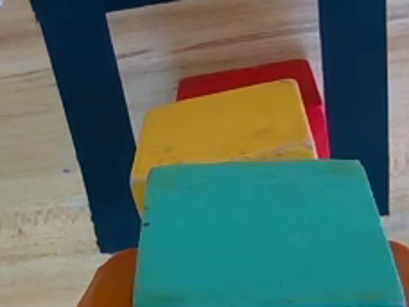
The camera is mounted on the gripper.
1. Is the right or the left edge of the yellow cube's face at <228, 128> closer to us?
the right edge
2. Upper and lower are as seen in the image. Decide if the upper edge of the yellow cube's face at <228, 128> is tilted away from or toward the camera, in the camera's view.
away from the camera
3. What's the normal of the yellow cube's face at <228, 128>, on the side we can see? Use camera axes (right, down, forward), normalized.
x=-0.27, y=-0.85, z=-0.45
